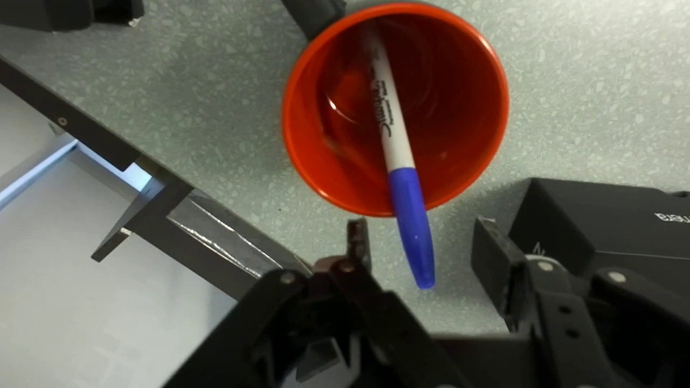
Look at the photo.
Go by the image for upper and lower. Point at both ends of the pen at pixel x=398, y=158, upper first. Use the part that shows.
x=370, y=21 and x=425, y=288
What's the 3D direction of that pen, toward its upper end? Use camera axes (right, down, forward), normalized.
x=-0.14, y=-0.93, z=0.33
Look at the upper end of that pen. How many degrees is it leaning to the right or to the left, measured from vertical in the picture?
Left by 12°.
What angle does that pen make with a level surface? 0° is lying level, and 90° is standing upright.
51°.
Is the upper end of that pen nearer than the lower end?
No.
